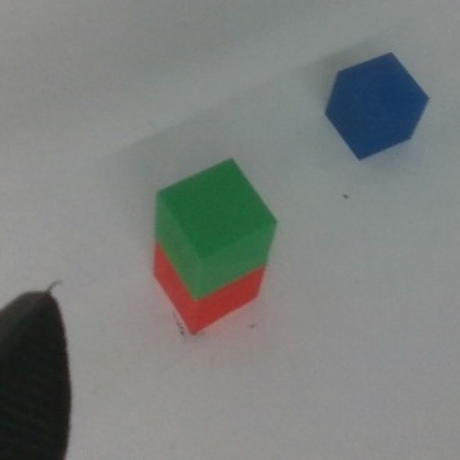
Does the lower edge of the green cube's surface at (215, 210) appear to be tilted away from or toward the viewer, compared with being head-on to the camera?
Toward.
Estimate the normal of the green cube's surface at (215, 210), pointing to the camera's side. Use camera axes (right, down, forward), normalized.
x=0.06, y=-0.44, z=-0.90
